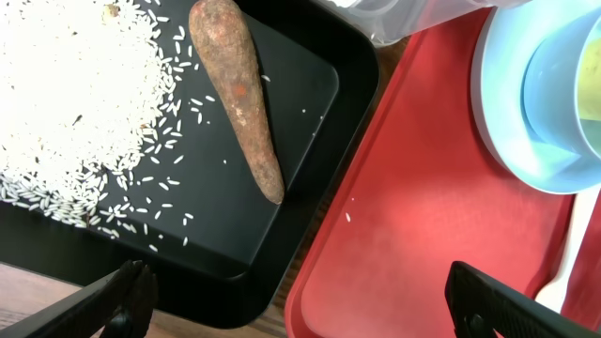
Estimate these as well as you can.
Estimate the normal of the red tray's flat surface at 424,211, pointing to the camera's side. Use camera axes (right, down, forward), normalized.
(0.23, 0.14, -0.96)
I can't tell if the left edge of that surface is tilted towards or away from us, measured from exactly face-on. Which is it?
towards
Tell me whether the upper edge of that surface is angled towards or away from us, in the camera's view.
towards
